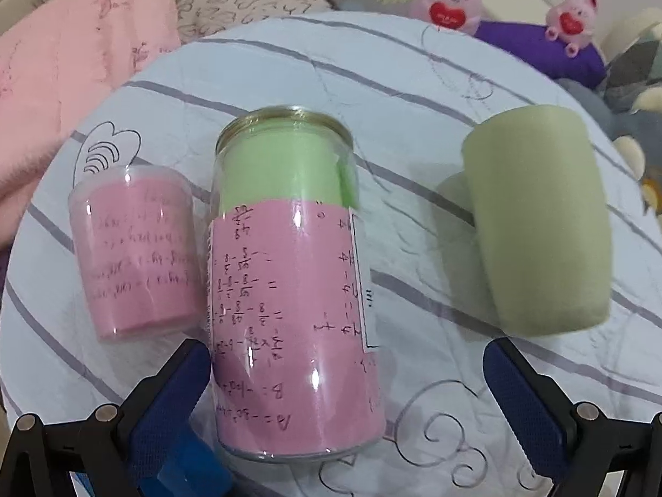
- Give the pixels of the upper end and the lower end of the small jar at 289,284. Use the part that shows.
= 290,107 and 300,460
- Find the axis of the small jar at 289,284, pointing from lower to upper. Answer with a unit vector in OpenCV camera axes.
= x=-0.05, y=-0.95, z=0.30
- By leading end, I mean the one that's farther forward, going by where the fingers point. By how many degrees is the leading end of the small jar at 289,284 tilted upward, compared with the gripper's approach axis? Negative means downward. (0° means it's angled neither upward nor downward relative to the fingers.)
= 57
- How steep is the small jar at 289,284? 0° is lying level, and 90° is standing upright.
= 1 degree
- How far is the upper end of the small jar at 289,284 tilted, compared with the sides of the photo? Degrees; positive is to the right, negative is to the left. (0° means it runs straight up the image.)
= -2
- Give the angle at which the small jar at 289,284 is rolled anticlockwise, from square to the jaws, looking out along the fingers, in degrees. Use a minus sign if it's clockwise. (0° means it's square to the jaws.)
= 5
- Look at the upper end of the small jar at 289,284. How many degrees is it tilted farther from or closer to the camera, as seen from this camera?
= Farther by 16 degrees
